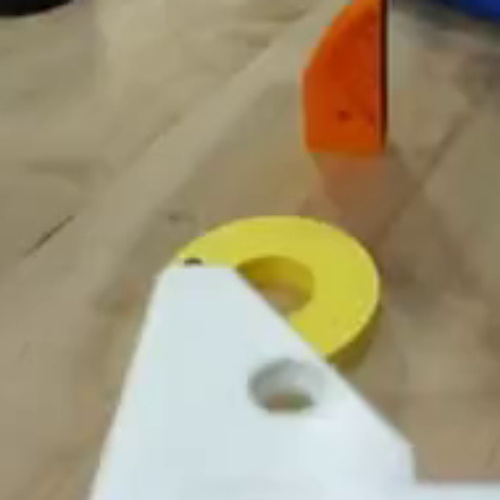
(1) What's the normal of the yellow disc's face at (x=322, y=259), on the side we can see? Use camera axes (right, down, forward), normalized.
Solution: x=-0.09, y=-0.73, z=-0.68
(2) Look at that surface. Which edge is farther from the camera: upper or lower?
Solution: The upper edge
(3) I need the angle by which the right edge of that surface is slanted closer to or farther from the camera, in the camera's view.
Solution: 4 degrees closer to the camera
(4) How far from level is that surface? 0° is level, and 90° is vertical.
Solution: 1 degree
